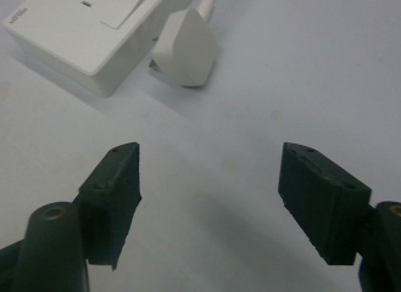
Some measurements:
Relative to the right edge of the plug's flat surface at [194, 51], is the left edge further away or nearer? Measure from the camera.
nearer

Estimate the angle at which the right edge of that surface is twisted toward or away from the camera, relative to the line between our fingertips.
49 degrees away

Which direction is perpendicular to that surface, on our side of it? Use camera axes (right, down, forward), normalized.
[0.79, 0.15, -0.59]

